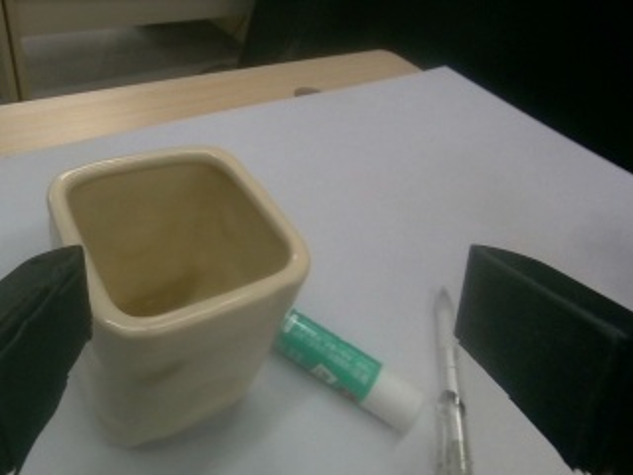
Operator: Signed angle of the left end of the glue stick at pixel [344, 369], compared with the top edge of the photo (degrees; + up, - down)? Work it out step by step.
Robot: Ends: left [280, 327]; right [416, 416]
Result: 33
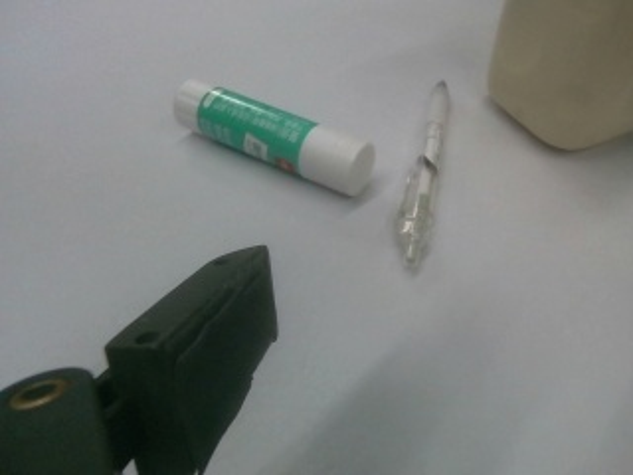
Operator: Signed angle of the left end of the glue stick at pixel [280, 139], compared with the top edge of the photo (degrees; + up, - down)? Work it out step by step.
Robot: Ends: left [176, 94]; right [369, 178]
Result: 23
